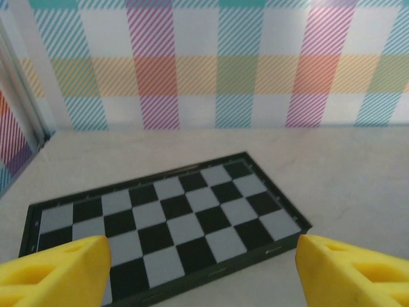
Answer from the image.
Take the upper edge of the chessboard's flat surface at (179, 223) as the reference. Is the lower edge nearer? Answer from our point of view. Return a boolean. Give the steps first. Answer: Normal (right, down, forward): x=0.00, y=-0.79, z=-0.61
Result: true
